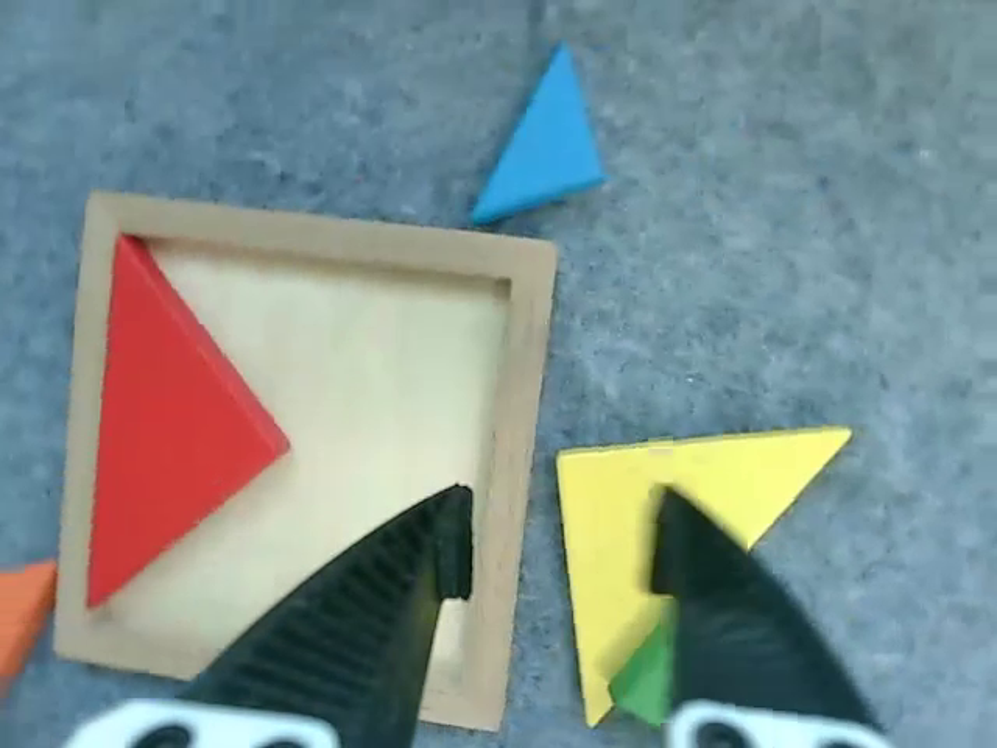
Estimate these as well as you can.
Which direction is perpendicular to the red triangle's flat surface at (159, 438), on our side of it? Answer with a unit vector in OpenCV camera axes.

x=-0.14, y=0.03, z=-0.99

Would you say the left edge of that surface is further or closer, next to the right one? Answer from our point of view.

further

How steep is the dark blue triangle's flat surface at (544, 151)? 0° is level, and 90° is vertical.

3 deg

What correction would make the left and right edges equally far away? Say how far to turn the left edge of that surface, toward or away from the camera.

turn it 6 deg toward the camera

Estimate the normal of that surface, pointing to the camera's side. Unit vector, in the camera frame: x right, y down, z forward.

x=-0.17, y=-0.02, z=-0.99

